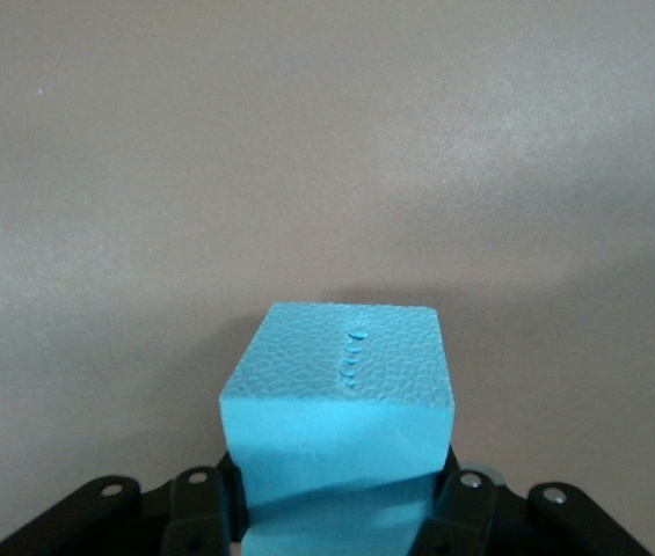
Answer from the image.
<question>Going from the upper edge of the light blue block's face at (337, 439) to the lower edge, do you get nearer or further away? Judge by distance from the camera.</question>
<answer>further away</answer>
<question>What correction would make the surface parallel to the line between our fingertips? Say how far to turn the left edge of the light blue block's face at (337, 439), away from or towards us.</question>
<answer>turn it 1 deg towards us</answer>
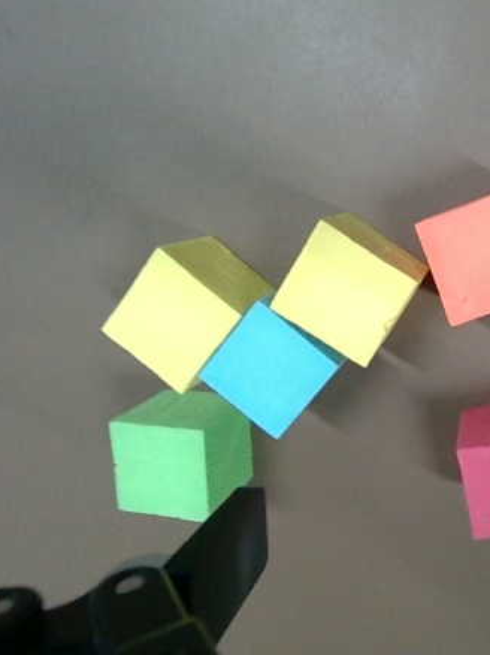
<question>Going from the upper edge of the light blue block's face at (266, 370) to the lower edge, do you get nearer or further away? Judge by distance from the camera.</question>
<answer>further away</answer>
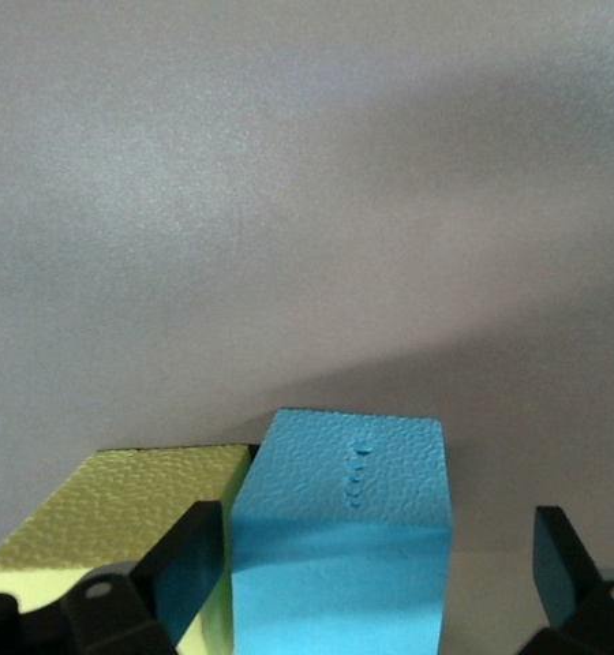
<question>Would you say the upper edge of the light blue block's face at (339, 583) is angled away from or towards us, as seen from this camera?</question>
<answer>towards</answer>
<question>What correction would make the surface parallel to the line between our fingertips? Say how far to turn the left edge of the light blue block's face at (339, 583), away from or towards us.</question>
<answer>0 deg</answer>
